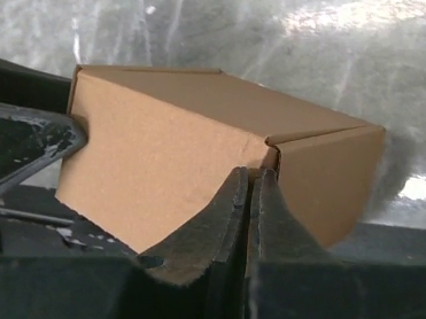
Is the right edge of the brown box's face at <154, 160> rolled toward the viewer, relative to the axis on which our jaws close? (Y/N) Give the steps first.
Normal (right, down, forward): x=-0.64, y=0.06, z=-0.77
Line between the fingertips: x=0.99, y=0.01, z=-0.13
Result: Y
